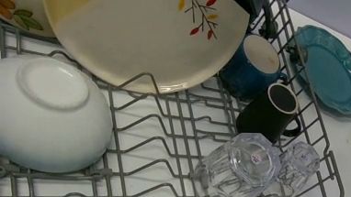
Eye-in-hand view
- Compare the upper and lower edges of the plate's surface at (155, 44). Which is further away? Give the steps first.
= Normal (right, down, forward): x=0.21, y=0.56, z=-0.80
Result: Lower.
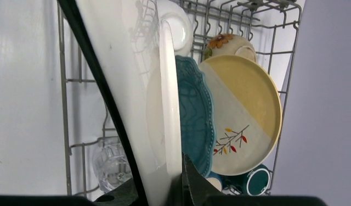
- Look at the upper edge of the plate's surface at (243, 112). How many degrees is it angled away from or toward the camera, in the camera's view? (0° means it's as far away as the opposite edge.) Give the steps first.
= Normal (right, down, forward): x=-0.69, y=0.02, z=-0.72
Result: 3 degrees toward.
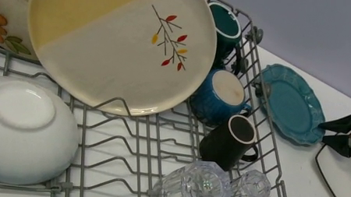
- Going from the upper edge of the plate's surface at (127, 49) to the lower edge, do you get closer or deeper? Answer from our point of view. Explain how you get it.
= Normal (right, down, forward): x=0.16, y=0.57, z=-0.81
Result: Deeper.
